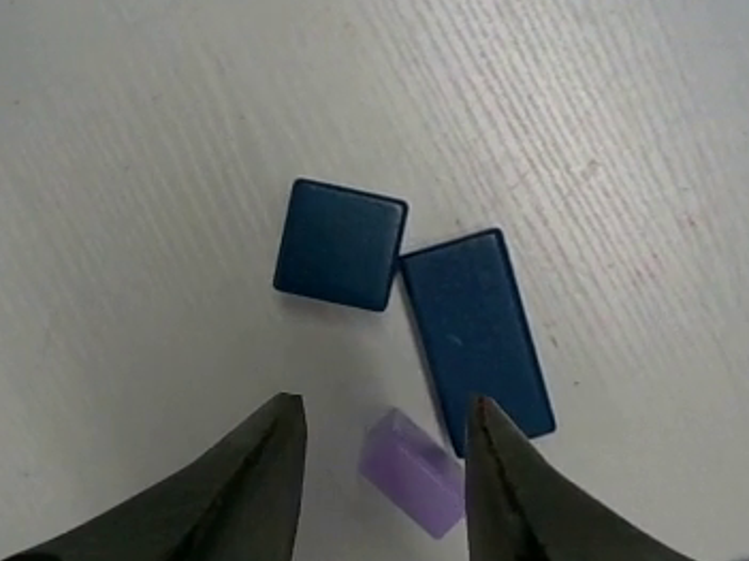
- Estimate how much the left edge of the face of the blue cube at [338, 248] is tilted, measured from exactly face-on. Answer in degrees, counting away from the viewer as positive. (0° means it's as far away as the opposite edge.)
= 7
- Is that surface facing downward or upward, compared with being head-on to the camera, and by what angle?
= 1° down
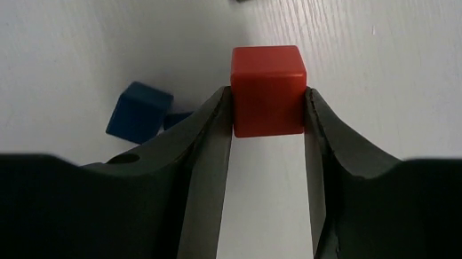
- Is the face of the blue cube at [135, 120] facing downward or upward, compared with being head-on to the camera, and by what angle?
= 20° down
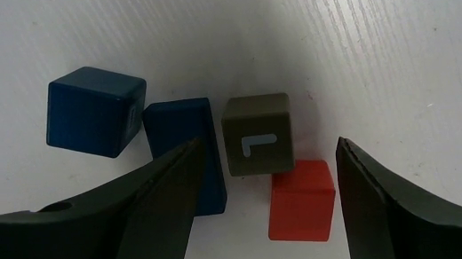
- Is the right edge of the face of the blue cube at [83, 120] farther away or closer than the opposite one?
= Closer
